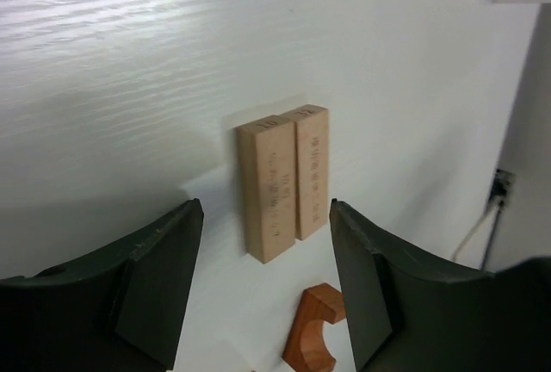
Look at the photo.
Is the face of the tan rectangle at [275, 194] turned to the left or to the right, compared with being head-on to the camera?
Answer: to the right
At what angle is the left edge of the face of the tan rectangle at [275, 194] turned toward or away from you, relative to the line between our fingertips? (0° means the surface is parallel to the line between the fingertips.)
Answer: toward me by 43°
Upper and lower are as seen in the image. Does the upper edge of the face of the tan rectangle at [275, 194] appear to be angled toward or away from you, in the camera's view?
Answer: toward me
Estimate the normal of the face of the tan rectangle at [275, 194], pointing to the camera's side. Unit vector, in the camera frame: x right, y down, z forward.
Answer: [0.68, 0.34, -0.65]
